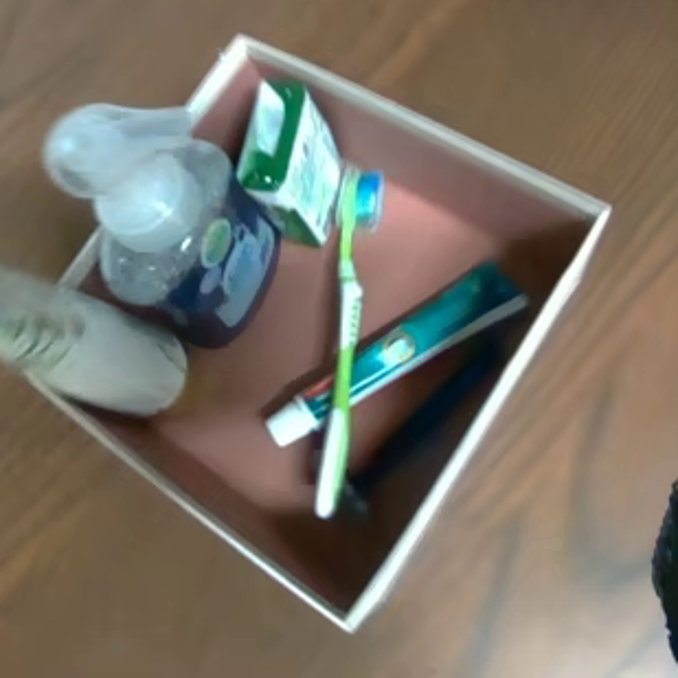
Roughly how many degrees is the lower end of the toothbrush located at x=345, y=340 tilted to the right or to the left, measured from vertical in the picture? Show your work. Ends: lower x=333, y=518; upper x=357, y=168
Result: left by 4°
